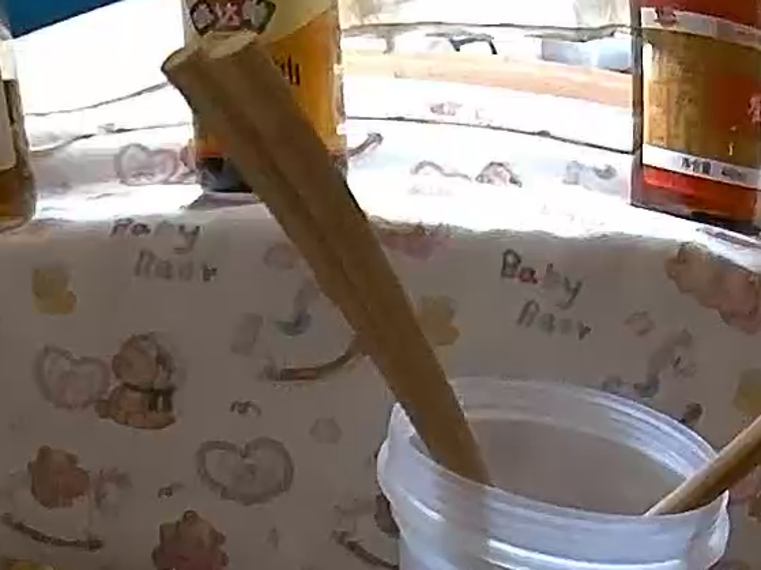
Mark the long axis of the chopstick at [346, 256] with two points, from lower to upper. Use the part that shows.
[475, 487] and [195, 40]

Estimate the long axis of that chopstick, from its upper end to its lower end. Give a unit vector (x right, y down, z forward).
x=0.39, y=0.71, z=0.58

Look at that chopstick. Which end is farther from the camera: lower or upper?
The lower end.

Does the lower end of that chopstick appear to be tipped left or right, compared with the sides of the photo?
Right.

